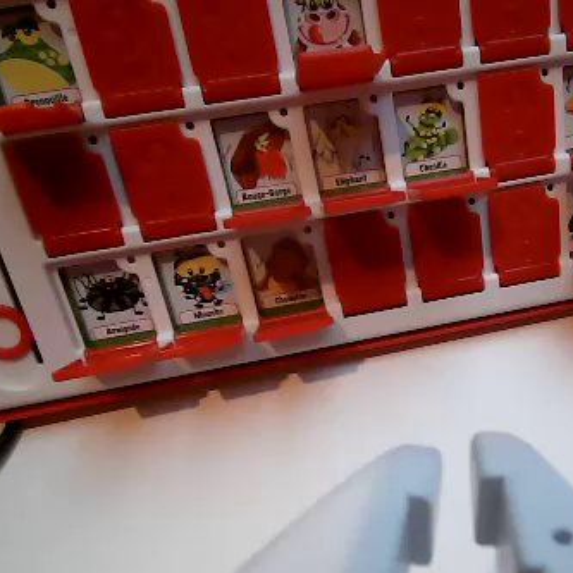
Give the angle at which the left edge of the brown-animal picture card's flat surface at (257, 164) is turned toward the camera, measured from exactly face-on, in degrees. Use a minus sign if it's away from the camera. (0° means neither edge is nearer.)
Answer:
-3
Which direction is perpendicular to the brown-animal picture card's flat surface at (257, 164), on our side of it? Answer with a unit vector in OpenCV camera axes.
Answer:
[-0.01, 0.22, -0.98]
